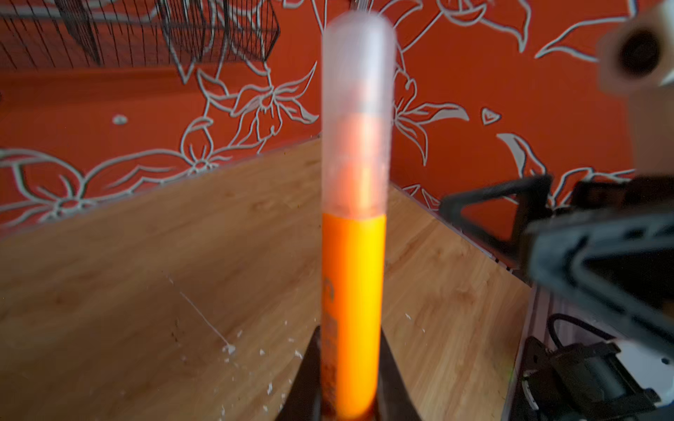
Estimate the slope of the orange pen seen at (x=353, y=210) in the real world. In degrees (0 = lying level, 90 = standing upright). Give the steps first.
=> Ends: upper (x=358, y=11); lower (x=349, y=420)
Axis, lower to upper (right, down, forward): (0.01, -0.98, -0.22)
Up: (0.21, -0.70, -0.69)
Result: 56 degrees.
